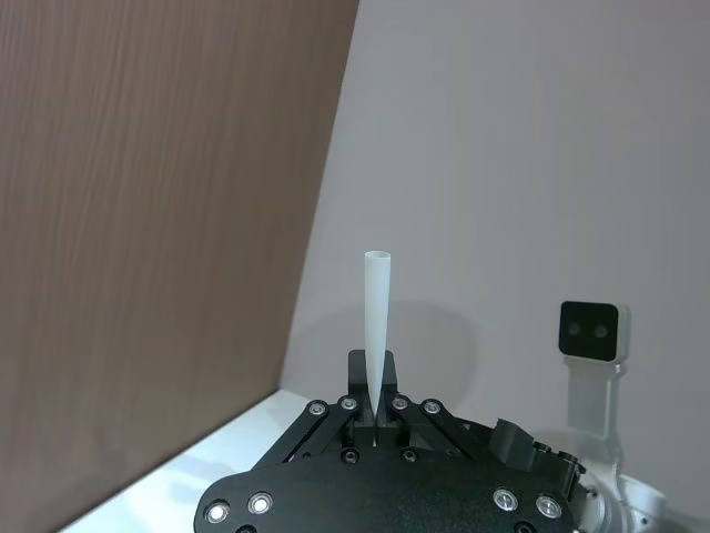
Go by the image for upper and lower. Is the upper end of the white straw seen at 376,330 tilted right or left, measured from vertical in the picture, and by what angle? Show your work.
Ends: upper 378,251; lower 374,413
Result: 1 degree right

